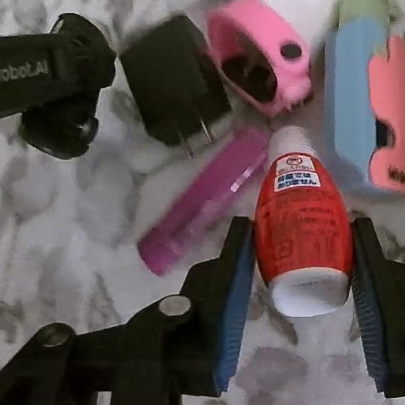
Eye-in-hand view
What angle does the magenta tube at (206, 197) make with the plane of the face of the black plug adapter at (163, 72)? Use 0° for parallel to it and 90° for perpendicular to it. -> 2 degrees.
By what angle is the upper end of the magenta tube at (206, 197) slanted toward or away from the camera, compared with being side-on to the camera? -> 9 degrees toward.
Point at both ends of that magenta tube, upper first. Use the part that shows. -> (267, 127) and (147, 267)
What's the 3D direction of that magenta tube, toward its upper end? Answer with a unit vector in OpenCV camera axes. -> x=0.64, y=-0.75, z=-0.16
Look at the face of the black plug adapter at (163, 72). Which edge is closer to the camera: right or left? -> Right.
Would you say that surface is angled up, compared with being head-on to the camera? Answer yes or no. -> Yes.
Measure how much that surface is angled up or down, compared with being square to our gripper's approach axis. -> 33 degrees up.
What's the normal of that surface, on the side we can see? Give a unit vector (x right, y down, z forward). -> x=-0.42, y=-0.13, z=-0.90
